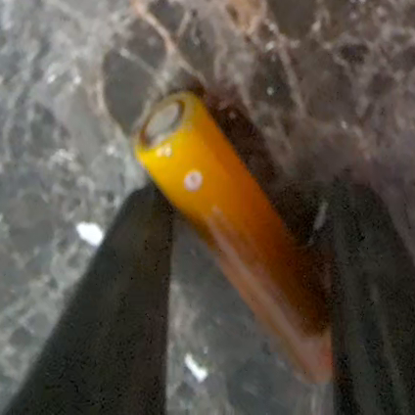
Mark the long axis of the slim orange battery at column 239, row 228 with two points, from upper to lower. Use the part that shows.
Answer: column 154, row 105 and column 337, row 371
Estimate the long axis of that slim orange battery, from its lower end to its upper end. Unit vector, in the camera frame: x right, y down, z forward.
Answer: x=-0.57, y=-0.69, z=-0.45
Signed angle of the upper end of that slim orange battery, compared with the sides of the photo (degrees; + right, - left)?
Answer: -35
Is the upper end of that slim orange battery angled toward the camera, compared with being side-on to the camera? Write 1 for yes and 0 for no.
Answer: 1
